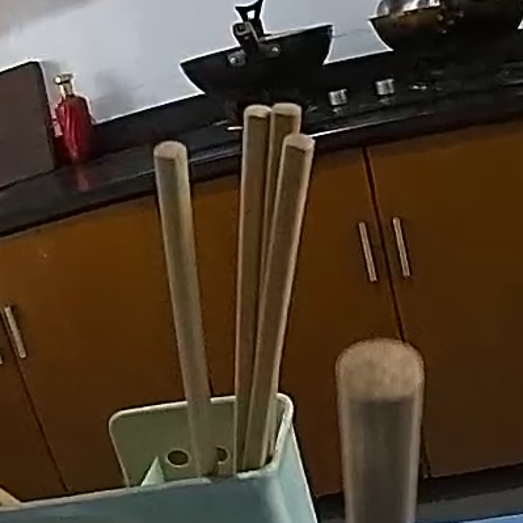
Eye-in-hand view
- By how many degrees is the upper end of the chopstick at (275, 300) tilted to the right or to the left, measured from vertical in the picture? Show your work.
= Ends: upper (299, 131); lower (255, 470)
Result: right by 7°
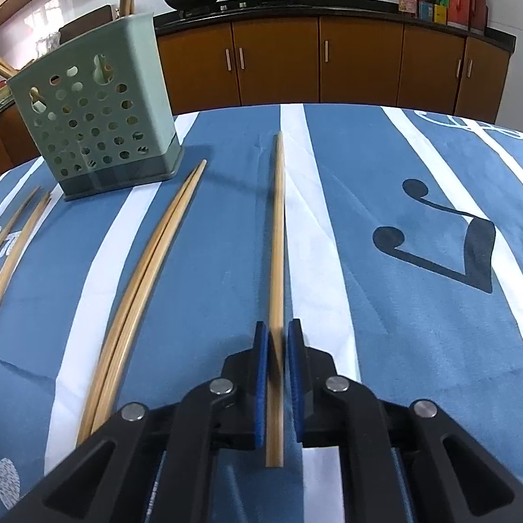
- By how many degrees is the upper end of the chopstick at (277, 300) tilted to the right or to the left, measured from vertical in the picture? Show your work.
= Ends: upper (280, 131); lower (274, 467)
Result: right by 1°
